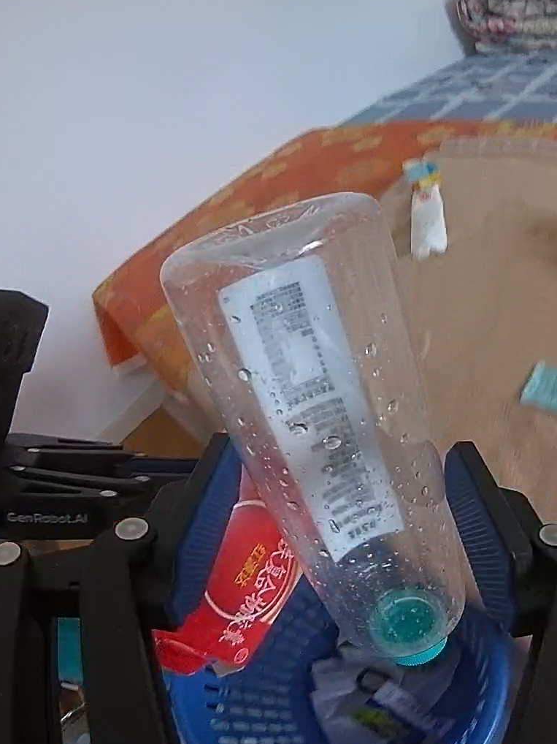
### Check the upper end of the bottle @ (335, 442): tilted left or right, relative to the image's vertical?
Left

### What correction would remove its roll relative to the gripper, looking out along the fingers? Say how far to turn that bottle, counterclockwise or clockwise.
Turn it clockwise by 19 degrees

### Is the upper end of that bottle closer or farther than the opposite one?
Closer

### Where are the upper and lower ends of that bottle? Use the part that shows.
(249, 217) and (429, 659)

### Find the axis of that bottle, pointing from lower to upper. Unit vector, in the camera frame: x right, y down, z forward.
x=-0.36, y=-0.87, z=-0.35

